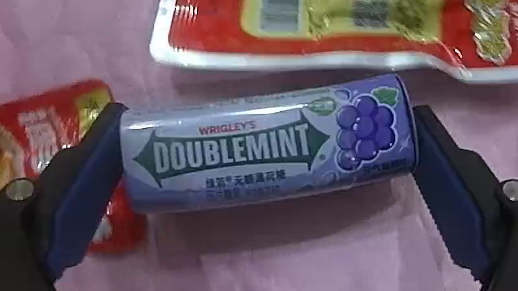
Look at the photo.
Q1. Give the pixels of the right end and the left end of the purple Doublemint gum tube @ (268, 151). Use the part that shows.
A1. (413, 116) and (121, 172)

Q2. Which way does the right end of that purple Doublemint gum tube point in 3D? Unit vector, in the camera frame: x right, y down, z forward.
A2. (0.98, -0.19, 0.00)

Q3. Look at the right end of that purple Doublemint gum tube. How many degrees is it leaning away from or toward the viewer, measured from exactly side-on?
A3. 1° away.

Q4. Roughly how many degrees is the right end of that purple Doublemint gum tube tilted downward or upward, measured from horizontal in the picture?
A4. 11° up.

